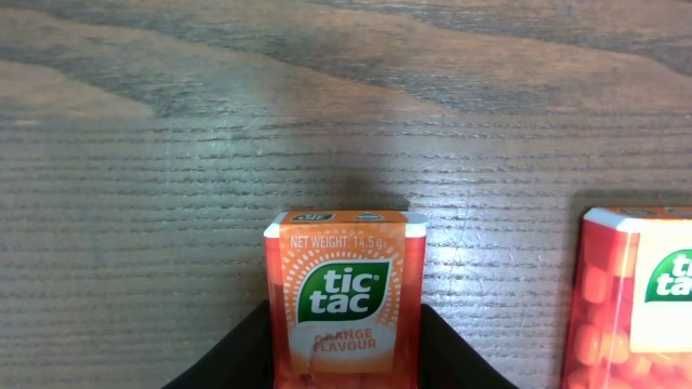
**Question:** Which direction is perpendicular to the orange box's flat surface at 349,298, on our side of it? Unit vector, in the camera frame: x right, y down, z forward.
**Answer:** [0.03, 0.13, -0.99]

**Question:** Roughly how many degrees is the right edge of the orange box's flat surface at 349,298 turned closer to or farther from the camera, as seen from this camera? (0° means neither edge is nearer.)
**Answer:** Farther by 3°.

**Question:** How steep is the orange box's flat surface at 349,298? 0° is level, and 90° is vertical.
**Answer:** 2°.

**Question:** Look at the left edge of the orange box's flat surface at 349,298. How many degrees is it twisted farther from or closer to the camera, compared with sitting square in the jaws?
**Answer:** Closer by 4°.

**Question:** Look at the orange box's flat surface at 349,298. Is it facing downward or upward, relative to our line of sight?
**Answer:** Down.

